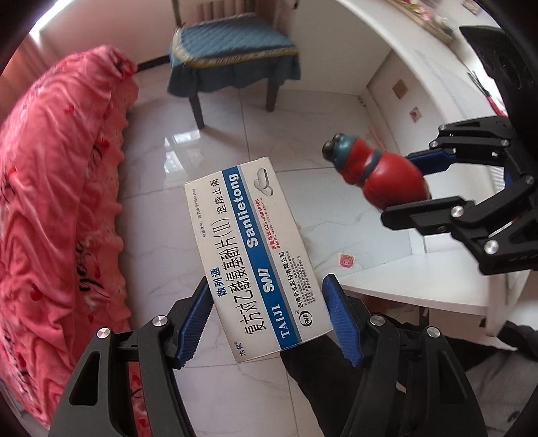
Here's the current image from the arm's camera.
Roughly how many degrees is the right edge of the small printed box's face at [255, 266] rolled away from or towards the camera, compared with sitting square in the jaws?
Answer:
away from the camera by 1°
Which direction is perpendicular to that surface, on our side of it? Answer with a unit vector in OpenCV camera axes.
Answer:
[0.04, -0.32, -0.95]
